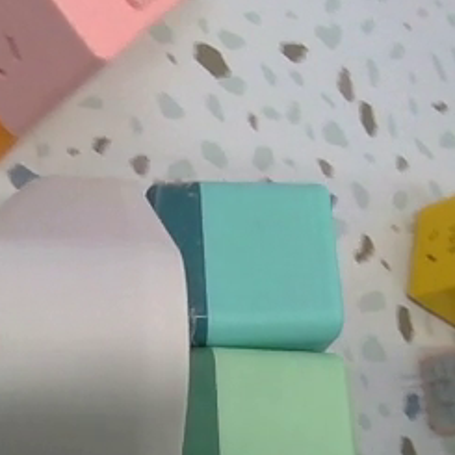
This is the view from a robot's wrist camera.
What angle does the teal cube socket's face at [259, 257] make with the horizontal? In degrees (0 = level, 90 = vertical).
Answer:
29 degrees.
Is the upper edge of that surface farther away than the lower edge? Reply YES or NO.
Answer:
YES
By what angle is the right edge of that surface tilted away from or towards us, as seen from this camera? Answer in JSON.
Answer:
{"direction": "away", "degrees": 14}
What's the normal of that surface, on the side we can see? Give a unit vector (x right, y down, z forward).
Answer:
(0.18, -0.46, -0.87)
